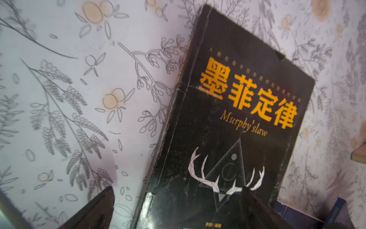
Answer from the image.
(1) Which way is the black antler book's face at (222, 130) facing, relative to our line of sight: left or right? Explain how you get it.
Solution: Normal (right, down, forward): [0.32, 0.08, -0.94]
Result: right
